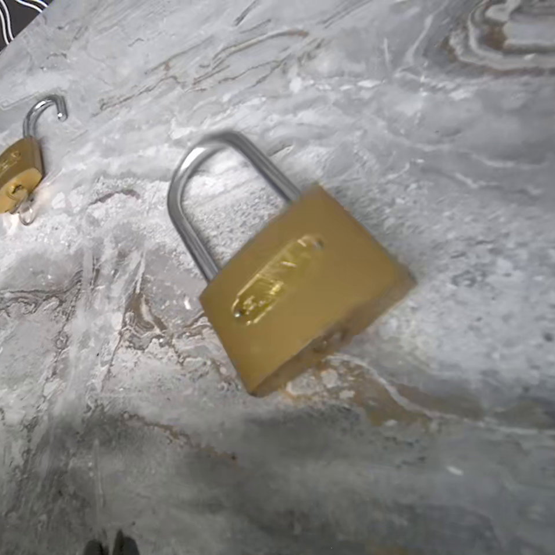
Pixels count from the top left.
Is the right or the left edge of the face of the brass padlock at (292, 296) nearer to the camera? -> Right
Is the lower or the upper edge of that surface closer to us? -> Lower
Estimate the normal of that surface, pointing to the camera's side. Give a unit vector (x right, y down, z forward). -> (-0.36, -0.38, -0.85)
